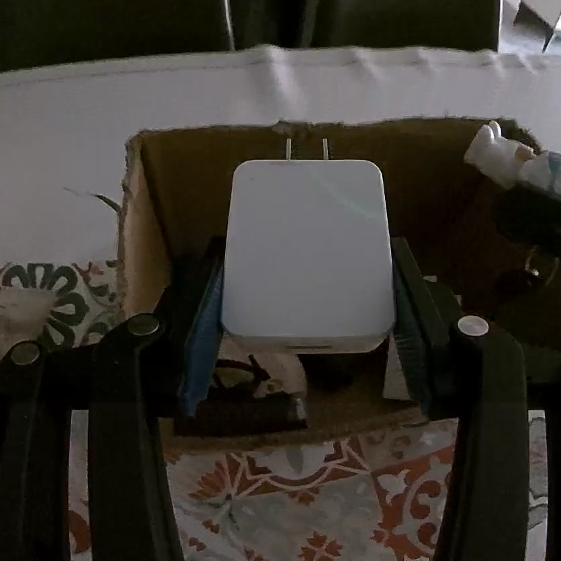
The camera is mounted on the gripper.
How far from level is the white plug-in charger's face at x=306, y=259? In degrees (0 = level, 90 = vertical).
9 degrees
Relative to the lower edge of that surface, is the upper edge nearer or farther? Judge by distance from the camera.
farther
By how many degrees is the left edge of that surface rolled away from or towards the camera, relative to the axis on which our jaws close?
towards by 1 degree
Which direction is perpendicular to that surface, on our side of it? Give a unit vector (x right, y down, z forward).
[-0.03, -0.31, -0.95]
